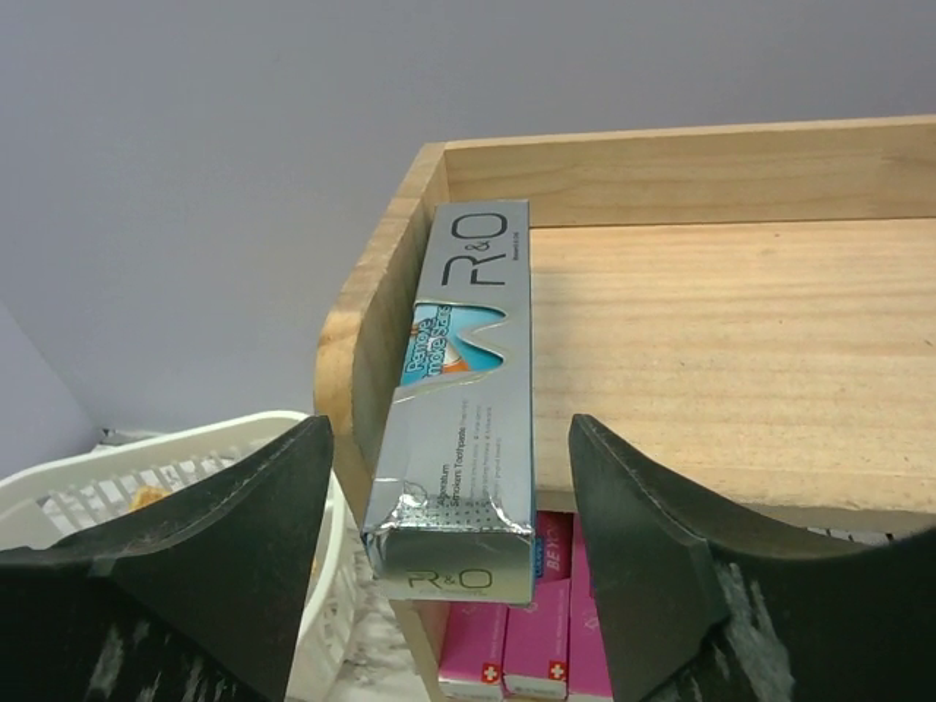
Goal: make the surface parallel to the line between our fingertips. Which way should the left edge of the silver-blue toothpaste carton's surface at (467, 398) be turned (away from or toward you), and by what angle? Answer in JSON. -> {"turn": "toward", "degrees": 5}
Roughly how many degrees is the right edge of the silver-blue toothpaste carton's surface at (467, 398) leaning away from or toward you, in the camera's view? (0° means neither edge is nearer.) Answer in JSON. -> {"direction": "toward", "degrees": 8}
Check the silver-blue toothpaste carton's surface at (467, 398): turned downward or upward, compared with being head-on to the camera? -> up
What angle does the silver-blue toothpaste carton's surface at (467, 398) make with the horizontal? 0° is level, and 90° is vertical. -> 2 deg
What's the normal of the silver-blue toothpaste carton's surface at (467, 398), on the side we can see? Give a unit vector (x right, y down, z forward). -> [-0.09, -0.75, -0.65]
